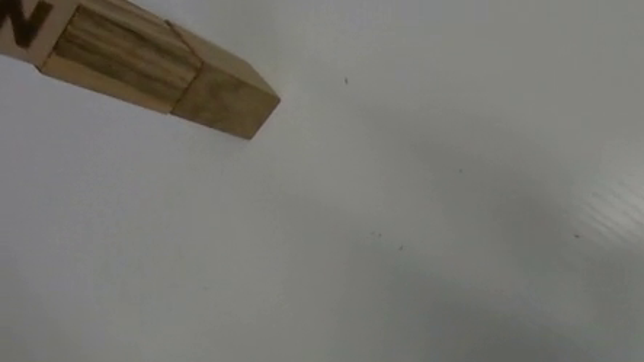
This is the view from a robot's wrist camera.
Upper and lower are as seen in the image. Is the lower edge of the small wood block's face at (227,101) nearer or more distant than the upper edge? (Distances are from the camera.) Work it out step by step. Normal (right, down, forward): (0.66, 0.58, -0.47)
Result: More distant.
